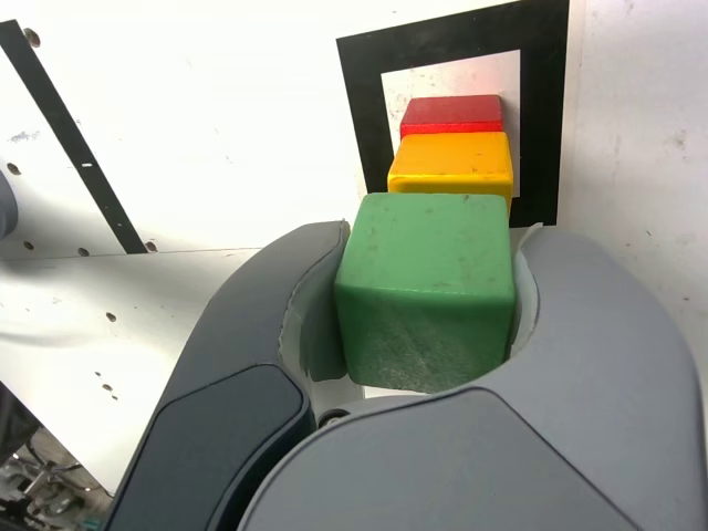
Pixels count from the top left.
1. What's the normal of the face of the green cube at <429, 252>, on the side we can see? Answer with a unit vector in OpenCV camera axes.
[-0.14, -0.68, -0.72]
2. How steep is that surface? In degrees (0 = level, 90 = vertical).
78°
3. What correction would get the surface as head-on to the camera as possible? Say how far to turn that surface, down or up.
turn it 44° down
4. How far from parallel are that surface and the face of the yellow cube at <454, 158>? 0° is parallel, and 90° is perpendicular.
9°
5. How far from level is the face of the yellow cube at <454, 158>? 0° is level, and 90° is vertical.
87°
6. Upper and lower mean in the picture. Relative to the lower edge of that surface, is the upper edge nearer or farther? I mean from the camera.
farther
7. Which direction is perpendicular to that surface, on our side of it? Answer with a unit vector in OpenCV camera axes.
[-0.12, -0.78, -0.61]
